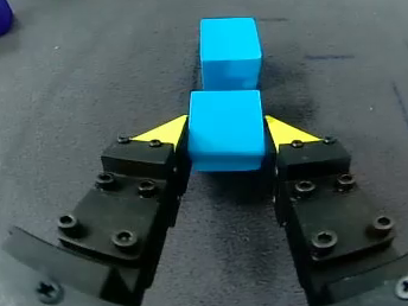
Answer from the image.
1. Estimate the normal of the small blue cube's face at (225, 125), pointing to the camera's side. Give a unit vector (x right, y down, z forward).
(-0.13, -0.36, -0.93)
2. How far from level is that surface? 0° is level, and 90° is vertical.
5 deg.
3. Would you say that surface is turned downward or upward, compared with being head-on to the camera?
Up.
